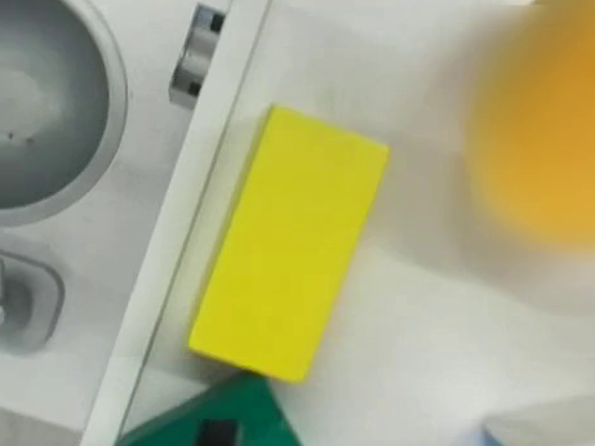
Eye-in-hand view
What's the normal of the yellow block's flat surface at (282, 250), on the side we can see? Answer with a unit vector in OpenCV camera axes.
(0.17, -0.04, -0.98)
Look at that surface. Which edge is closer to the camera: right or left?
left
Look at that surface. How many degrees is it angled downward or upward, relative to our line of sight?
1 degree up
